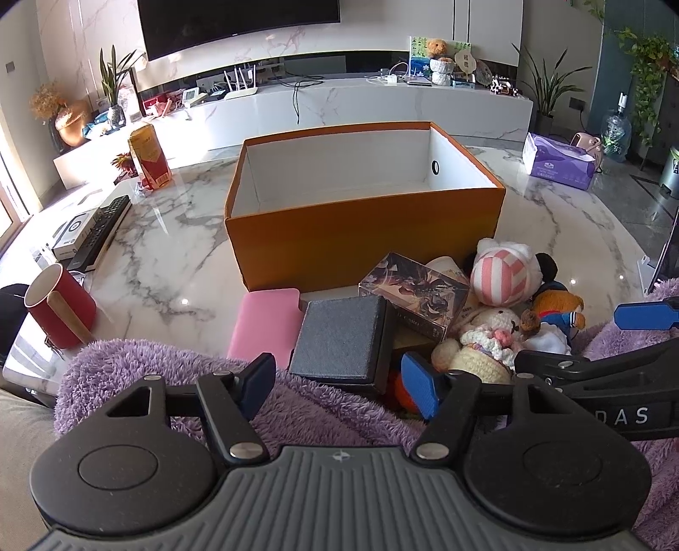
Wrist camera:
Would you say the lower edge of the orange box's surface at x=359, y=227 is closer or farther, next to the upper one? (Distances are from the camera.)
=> Farther
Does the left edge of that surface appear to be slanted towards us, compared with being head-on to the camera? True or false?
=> True
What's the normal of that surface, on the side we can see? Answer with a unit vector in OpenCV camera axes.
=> (0.17, 0.69, -0.70)
